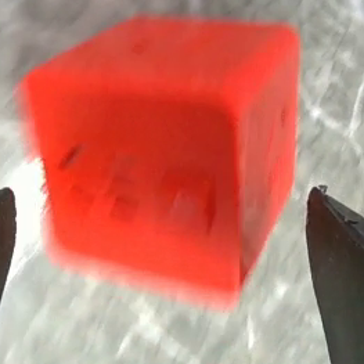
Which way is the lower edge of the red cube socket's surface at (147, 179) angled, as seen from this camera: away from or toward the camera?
Away from the camera.
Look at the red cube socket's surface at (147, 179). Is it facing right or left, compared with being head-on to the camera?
Left.
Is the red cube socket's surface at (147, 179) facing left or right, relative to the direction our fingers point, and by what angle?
26° left.
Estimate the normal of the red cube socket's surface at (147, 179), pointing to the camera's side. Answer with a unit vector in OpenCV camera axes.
(-0.41, 0.49, -0.77)
